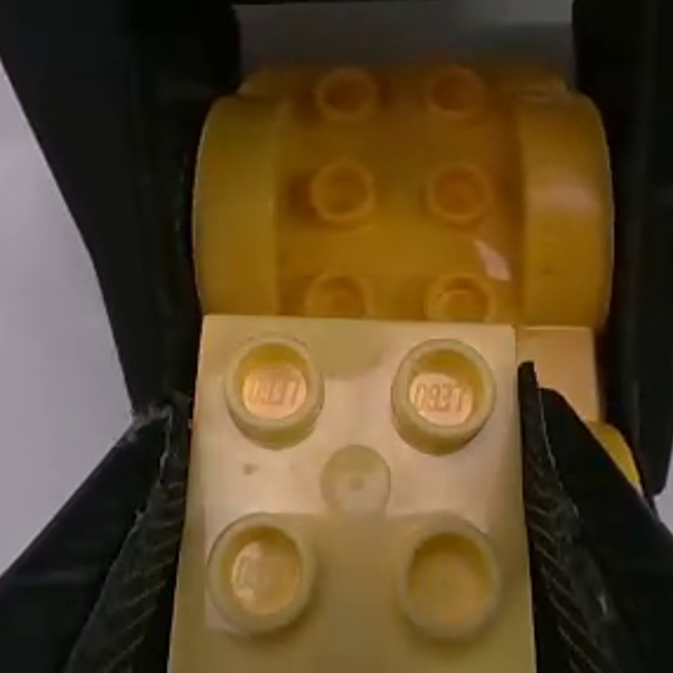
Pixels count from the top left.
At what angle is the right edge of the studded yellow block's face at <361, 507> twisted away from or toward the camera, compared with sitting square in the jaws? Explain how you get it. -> Normal (right, down, forward): x=-0.05, y=-0.32, z=-0.95
Line between the fingertips: x=1.00, y=-0.01, z=0.00
Result: Toward the camera by 3°.
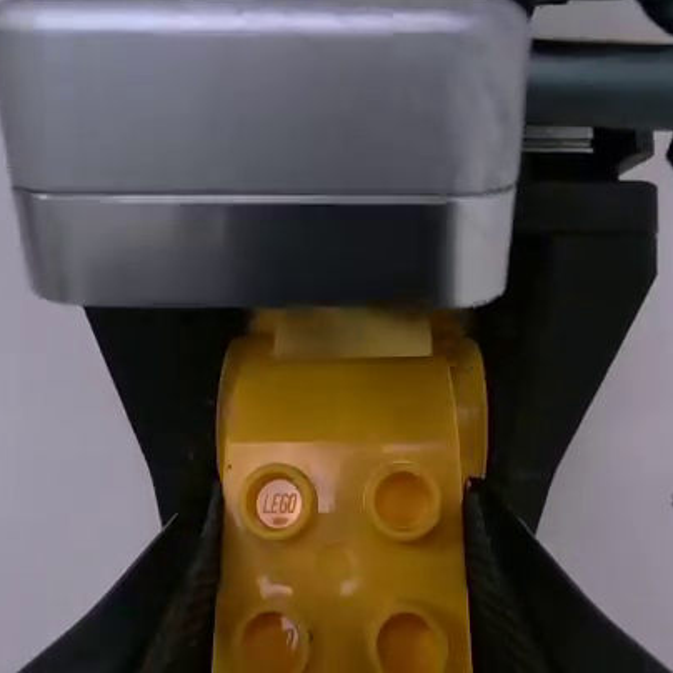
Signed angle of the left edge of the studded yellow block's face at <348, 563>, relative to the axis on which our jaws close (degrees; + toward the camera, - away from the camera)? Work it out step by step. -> Normal (right, down, forward): x=-0.06, y=-0.25, z=-0.97
Line between the fingertips: x=1.00, y=-0.01, z=-0.02
Result: -2
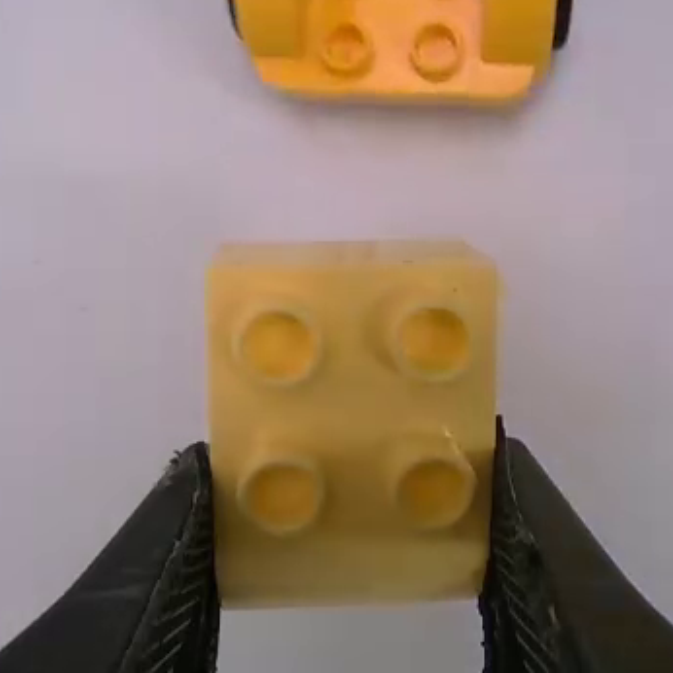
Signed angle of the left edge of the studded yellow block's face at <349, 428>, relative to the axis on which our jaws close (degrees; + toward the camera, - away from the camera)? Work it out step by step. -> Normal (right, down, forward): x=0.02, y=0.25, z=-0.97
Line between the fingertips: x=1.00, y=-0.01, z=0.00
Result: 1
